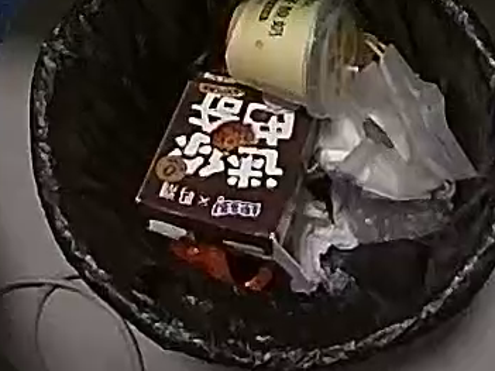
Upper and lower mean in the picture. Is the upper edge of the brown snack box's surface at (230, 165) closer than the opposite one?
Nope
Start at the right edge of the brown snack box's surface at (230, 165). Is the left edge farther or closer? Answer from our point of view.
Farther
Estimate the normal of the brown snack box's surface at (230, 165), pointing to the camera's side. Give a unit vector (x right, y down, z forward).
[-0.14, -0.41, -0.90]
